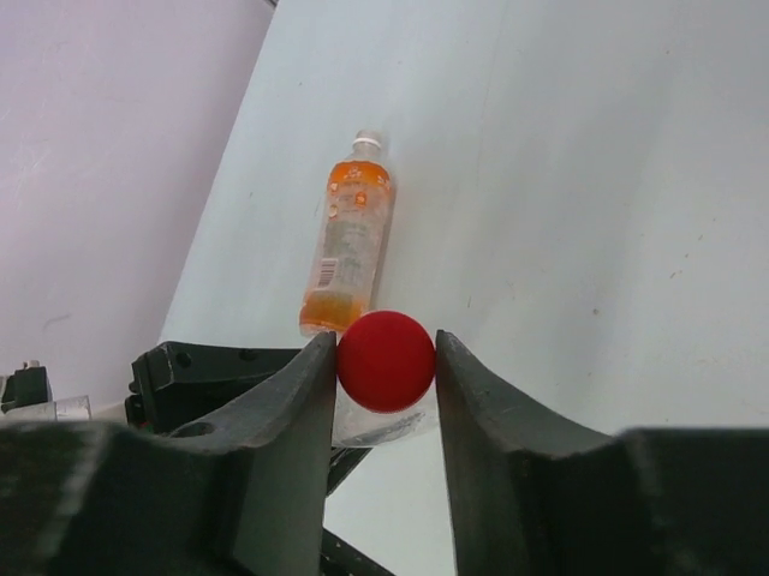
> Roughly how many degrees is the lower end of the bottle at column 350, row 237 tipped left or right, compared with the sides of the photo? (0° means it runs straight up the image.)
12° left
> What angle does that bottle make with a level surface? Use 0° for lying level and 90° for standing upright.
2°
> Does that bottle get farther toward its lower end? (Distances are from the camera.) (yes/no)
no
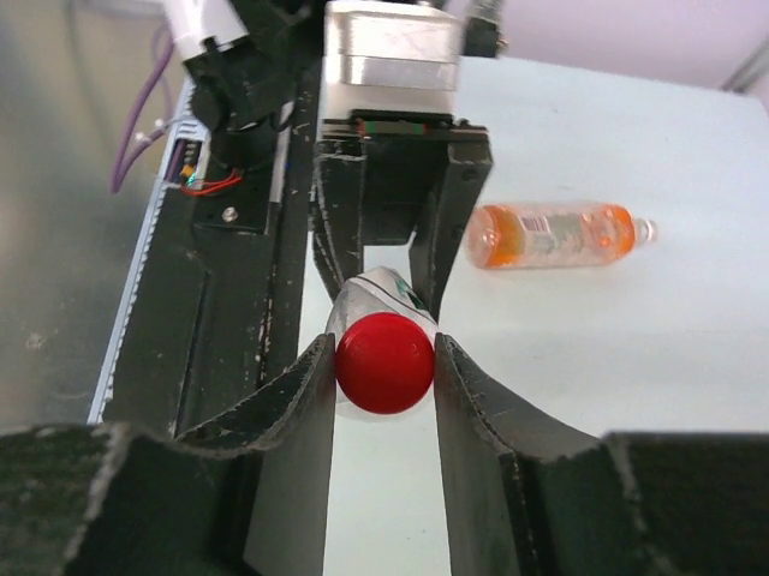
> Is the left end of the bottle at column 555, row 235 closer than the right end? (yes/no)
yes
